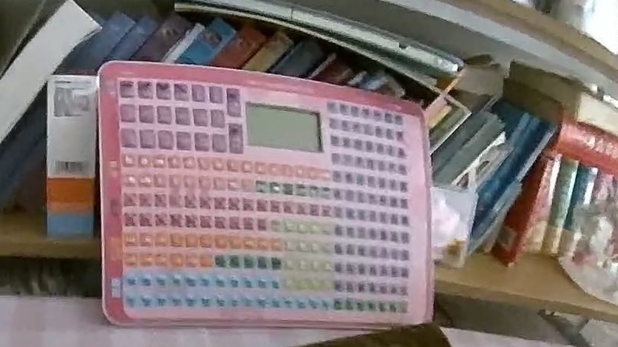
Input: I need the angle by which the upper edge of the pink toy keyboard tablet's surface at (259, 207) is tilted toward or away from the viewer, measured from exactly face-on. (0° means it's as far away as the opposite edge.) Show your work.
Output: Normal (right, down, forward): x=0.45, y=-0.16, z=-0.88
Result: 6° away from the viewer
